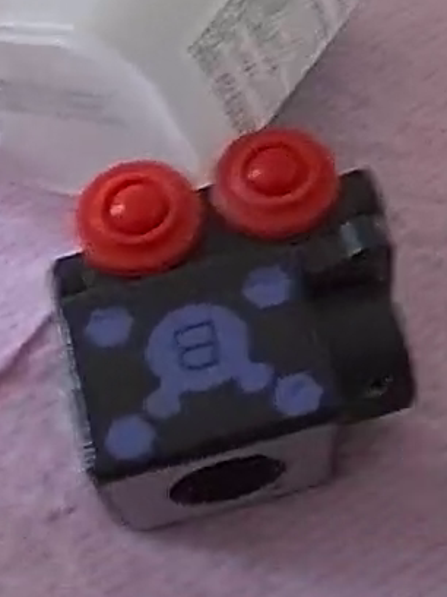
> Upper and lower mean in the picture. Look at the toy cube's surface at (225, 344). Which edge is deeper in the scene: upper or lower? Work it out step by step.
Normal (right, down, forward): (-0.10, -0.46, -0.88)
Result: Upper
